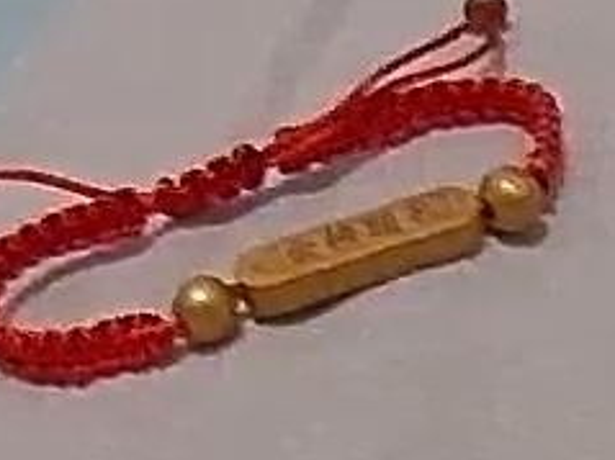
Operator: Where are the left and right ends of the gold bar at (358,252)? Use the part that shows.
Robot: (235,296) and (482,211)
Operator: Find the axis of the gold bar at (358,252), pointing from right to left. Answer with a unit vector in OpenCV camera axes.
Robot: [-0.94, 0.32, -0.09]
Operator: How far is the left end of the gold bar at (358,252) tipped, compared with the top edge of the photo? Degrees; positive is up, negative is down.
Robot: -19
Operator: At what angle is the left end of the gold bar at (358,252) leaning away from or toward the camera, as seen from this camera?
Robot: toward by 7 degrees
